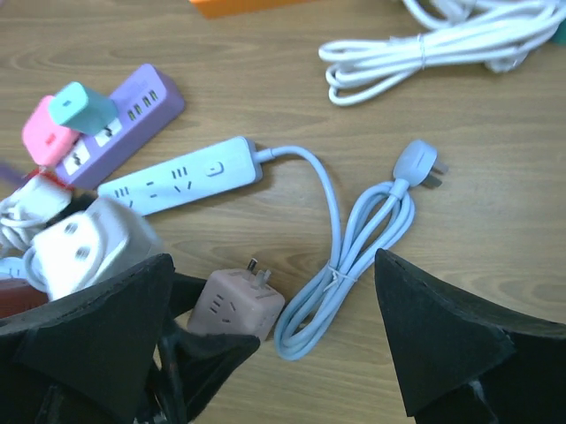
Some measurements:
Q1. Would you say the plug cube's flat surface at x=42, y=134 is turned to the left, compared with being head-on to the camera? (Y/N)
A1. Y

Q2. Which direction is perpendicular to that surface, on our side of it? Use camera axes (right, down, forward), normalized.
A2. (-0.31, -0.07, -0.95)

